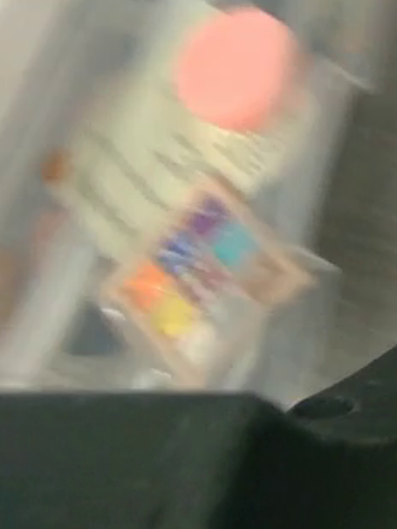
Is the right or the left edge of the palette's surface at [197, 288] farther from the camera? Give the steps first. Normal (right, down, forward): [-0.61, -0.16, -0.77]
Result: left
